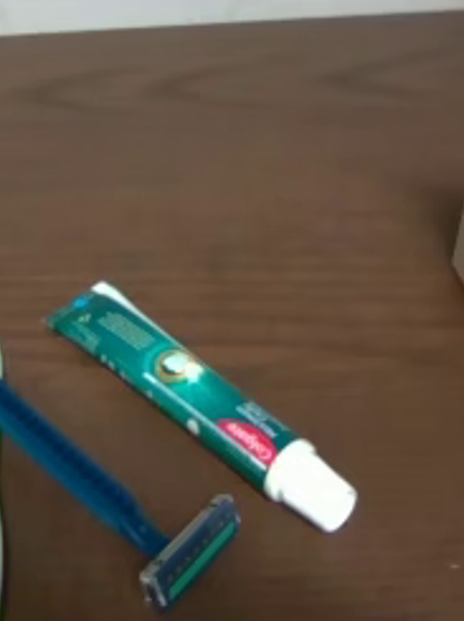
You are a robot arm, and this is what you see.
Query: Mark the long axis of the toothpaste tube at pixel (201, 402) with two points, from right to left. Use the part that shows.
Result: (345, 519) and (69, 294)
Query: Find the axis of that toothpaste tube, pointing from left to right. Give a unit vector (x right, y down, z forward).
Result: [0.71, 0.48, -0.52]
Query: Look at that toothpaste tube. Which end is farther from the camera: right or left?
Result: left
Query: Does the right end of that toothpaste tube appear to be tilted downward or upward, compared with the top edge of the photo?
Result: down
